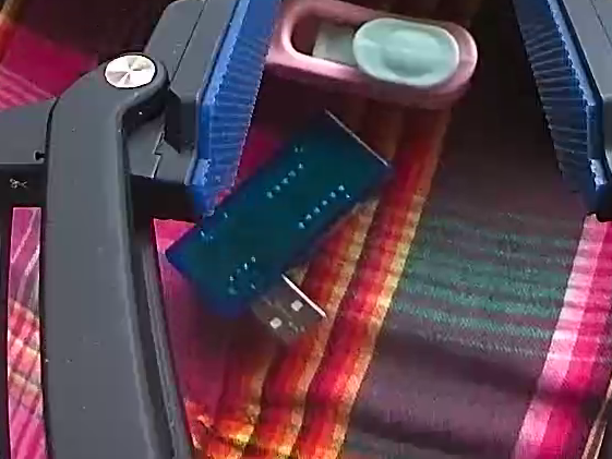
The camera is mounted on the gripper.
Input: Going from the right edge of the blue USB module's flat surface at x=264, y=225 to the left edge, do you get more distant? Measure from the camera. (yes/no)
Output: Yes.
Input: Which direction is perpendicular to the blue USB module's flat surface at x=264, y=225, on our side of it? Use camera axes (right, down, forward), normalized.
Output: (-0.23, 0.01, -0.97)
